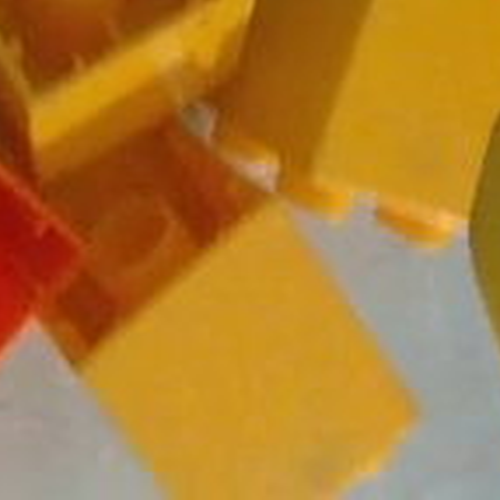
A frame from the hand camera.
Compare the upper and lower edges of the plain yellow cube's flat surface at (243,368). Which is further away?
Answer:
the lower edge
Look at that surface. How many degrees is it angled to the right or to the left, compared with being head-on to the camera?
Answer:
30 deg to the right
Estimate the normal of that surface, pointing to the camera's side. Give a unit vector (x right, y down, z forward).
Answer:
[0.47, 0.37, -0.80]
